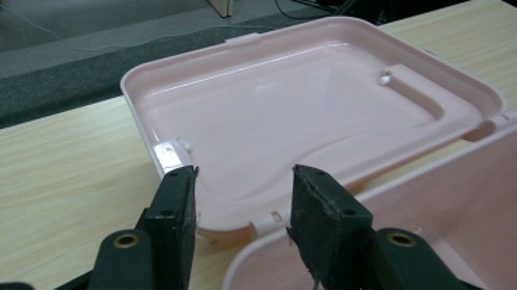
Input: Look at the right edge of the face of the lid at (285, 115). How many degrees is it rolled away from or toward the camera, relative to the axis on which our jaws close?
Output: toward by 2°
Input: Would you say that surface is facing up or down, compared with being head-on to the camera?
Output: up
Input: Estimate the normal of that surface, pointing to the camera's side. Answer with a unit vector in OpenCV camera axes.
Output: (0.07, -0.66, -0.75)
